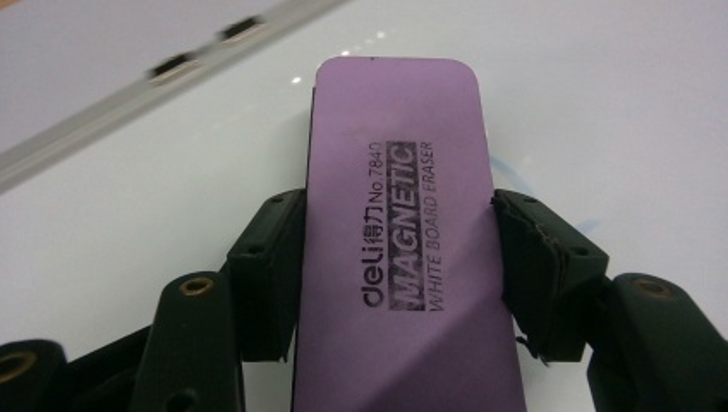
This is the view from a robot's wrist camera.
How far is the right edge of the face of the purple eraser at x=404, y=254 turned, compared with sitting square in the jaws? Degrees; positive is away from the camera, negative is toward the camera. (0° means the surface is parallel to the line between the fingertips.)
2
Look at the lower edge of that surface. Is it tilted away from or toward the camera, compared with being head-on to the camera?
toward the camera
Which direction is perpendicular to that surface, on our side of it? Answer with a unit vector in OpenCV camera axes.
x=0.03, y=-0.39, z=-0.92
